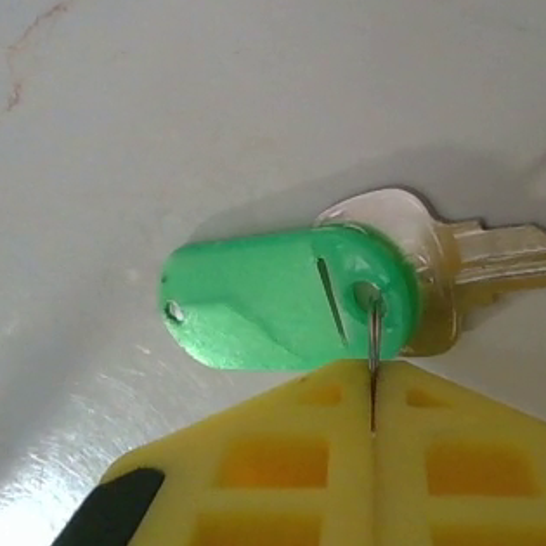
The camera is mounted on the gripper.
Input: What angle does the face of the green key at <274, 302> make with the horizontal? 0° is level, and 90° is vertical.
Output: 3 deg.
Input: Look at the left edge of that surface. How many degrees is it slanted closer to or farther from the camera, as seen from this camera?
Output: Farther by 39 deg.
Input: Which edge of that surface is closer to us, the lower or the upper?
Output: Upper.
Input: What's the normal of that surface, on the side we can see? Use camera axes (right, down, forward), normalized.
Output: (-0.58, 0.37, -0.73)
